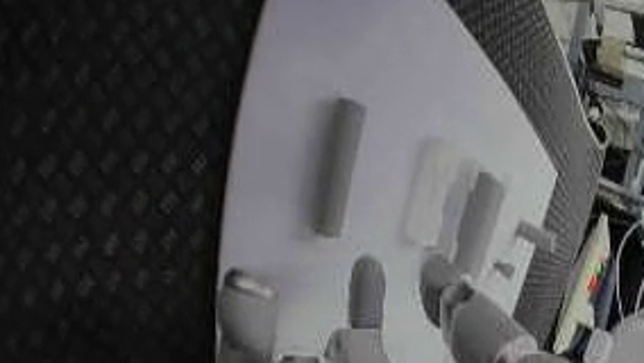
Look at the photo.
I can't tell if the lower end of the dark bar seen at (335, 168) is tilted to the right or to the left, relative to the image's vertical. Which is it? Left
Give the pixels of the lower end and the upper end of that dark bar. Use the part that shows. (323, 236) and (349, 99)
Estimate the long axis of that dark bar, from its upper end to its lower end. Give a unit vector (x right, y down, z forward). x=-0.20, y=0.98, z=0.03
